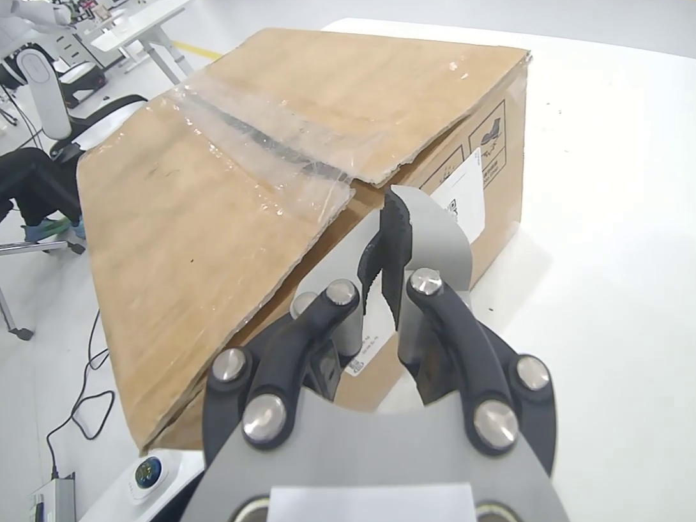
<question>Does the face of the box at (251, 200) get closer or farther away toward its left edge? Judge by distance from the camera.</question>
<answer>Farther away.</answer>
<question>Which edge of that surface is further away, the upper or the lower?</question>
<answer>Upper.</answer>
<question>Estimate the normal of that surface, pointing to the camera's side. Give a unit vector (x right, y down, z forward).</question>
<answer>[-0.39, -0.44, -0.81]</answer>
